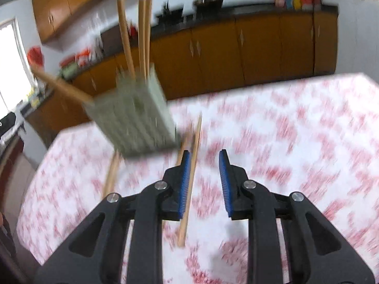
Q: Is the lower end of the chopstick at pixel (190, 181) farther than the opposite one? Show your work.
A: Ends: lower (181, 247); upper (201, 114)
Axis, upper to lower (right, down, forward): x=-0.14, y=0.74, z=-0.66
Result: No
